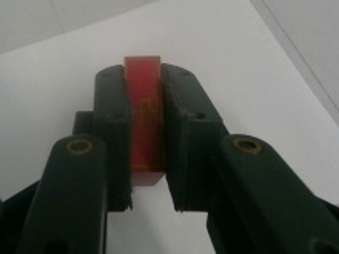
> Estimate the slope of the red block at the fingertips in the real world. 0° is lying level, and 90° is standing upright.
5°
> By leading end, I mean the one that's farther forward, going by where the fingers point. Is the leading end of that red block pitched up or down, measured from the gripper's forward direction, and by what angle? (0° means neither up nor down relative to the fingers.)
45° up
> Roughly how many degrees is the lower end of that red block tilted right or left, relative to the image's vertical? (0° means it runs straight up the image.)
3° right
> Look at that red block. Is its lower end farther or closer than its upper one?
Closer
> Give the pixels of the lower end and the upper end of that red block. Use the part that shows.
(150, 185) and (144, 56)
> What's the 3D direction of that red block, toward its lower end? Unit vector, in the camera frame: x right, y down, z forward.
x=0.07, y=0.95, z=-0.31
